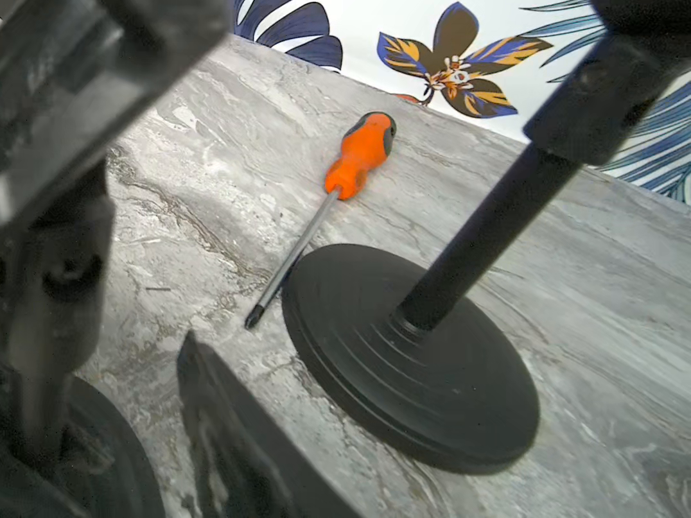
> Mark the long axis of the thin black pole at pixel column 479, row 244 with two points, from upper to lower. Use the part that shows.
column 553, row 152 and column 412, row 325
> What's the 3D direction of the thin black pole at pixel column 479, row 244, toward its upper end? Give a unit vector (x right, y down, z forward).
x=0.38, y=-0.66, z=-0.65
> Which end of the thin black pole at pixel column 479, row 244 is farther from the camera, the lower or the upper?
The lower end
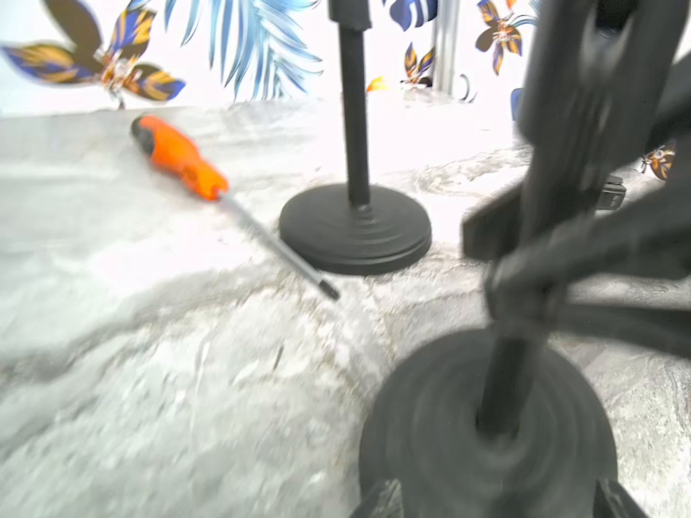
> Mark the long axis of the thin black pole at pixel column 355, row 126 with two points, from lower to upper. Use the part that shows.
column 360, row 210 and column 350, row 26
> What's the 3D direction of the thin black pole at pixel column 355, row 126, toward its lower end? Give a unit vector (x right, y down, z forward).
x=0.06, y=0.79, z=0.62
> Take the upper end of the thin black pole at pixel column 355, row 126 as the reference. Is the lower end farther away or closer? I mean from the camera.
Farther away
